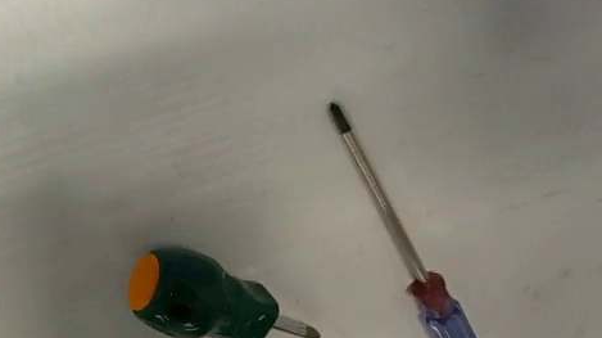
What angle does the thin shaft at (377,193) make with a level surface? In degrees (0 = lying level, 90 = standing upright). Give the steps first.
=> Ends: upper (331,103); lower (422,282)
Axis, lower to upper (right, down, forward): (-0.47, -0.75, -0.47)
Up: (0.40, 0.28, -0.87)
Result: 1°.
